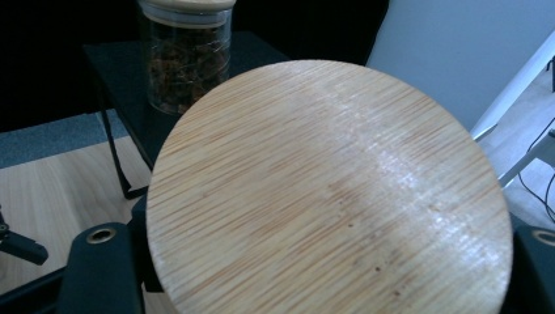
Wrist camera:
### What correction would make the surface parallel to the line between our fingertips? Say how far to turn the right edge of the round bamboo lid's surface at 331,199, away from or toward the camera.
Turn it 1 degree toward the camera.

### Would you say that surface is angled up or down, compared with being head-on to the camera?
Up.

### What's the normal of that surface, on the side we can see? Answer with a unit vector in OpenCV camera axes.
[0.03, -0.52, -0.85]

